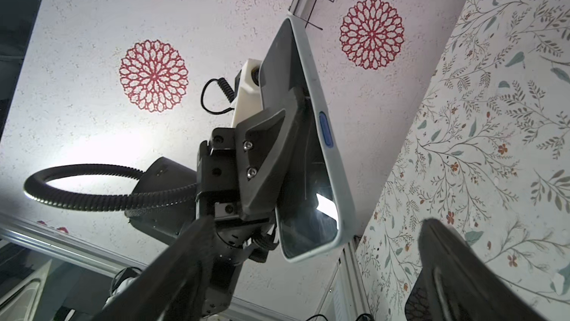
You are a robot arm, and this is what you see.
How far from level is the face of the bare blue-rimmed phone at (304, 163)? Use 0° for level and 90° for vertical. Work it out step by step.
Normal (right, down, forward): (-0.88, -0.02, -0.47)
Up: (-0.93, -0.37, -0.07)
Result: 31°.

